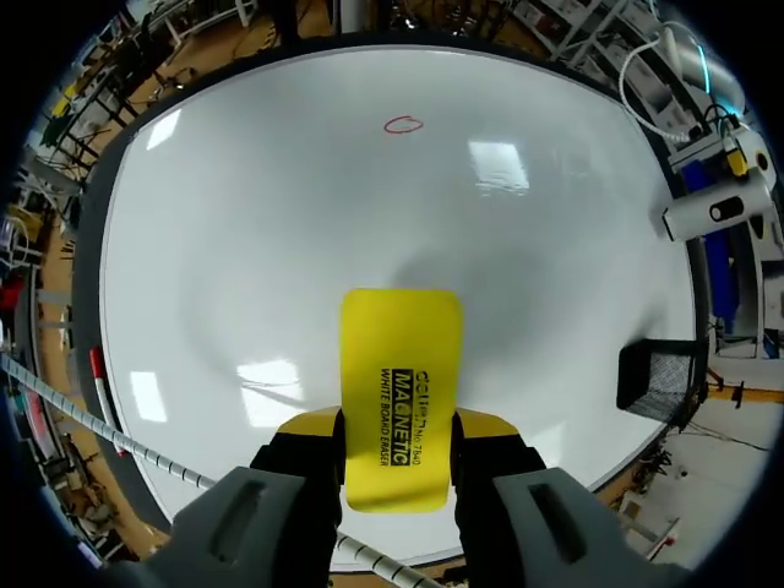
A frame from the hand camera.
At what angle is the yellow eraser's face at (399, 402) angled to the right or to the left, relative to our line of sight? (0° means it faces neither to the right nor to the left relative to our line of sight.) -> to the right by 2°
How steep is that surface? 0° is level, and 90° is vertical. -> 4°
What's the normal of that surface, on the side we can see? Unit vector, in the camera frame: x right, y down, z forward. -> [0.01, -0.13, -0.99]
